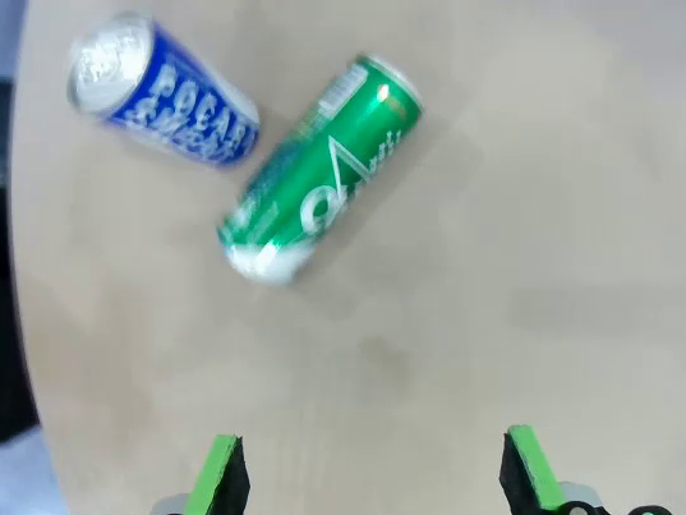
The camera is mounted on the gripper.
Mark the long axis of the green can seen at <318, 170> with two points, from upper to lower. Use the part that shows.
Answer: <398, 71> and <242, 274>
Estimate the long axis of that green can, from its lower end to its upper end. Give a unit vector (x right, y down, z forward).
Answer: (0.61, -0.78, -0.13)
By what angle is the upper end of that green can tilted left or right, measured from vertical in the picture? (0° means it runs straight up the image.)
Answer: Right by 38°.
